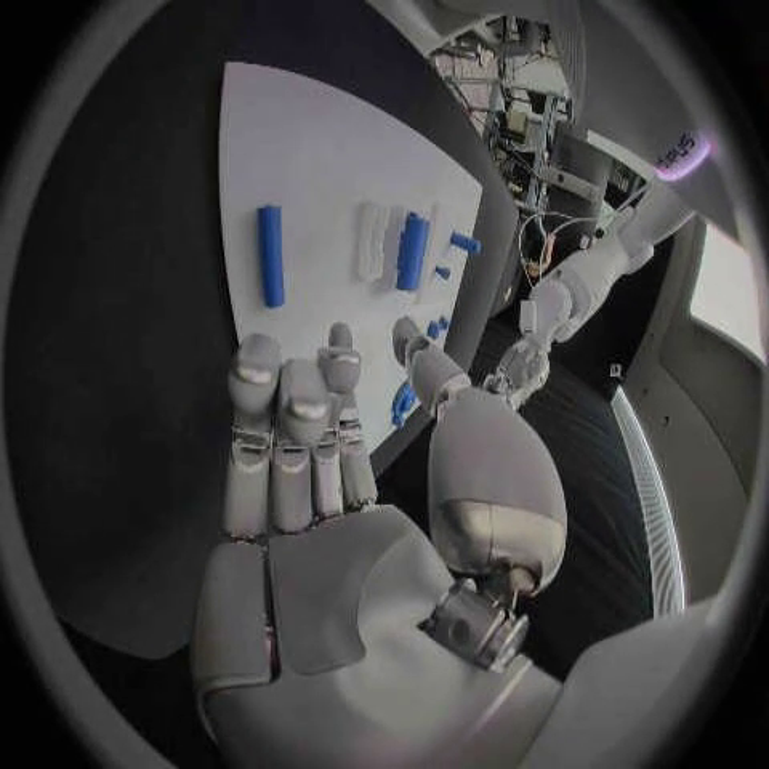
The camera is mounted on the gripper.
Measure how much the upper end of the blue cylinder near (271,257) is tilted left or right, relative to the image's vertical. left by 3°
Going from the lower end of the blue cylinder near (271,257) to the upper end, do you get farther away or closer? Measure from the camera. closer
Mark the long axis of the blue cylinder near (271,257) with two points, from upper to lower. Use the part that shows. (269,205) and (275,307)
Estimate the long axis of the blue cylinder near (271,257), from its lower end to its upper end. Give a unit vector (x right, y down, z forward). x=0.14, y=-0.76, z=-0.63
